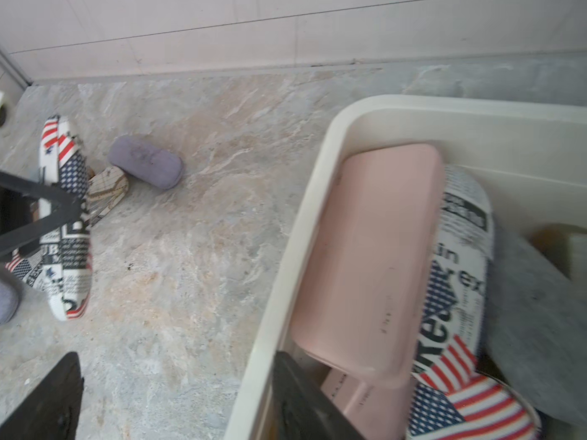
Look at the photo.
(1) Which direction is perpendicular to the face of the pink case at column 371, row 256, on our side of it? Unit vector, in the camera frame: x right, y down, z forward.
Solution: (-0.47, -0.50, -0.73)
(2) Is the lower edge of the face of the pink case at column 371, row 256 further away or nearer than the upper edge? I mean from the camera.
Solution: Nearer.
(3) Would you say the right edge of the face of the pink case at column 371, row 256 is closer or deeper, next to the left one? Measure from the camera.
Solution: Closer.
